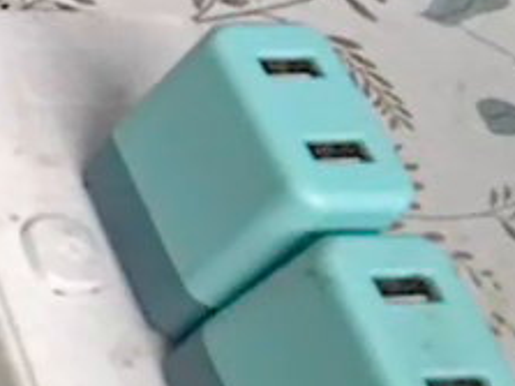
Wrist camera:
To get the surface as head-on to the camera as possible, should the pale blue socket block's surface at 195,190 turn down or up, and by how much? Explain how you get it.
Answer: Normal (right, down, forward): (-0.74, 0.02, -0.68)
Result: turn it 2 deg up
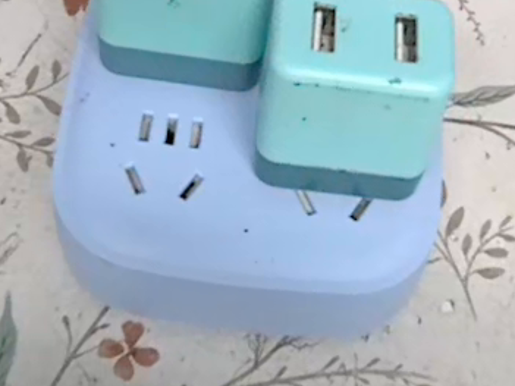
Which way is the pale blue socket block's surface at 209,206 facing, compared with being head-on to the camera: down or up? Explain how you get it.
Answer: Normal (right, down, forward): (0.07, -0.45, -0.89)
Result: up
